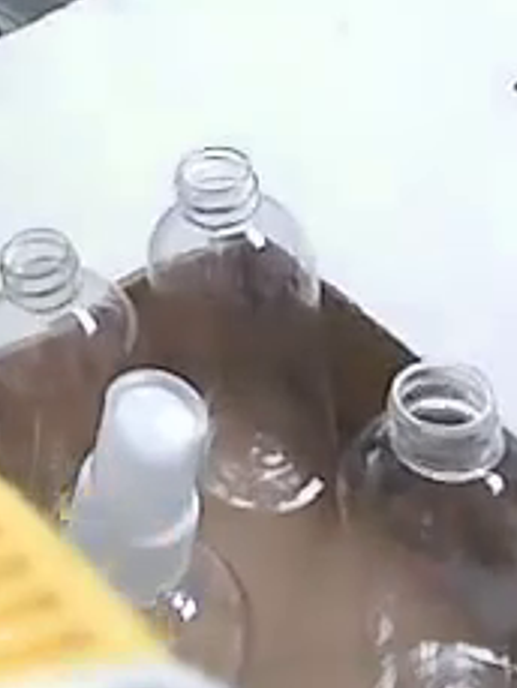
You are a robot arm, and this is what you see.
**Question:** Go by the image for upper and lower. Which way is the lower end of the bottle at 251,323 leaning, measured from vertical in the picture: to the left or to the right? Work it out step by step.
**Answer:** Ends: lower 297,511; upper 209,148
Result: Right.

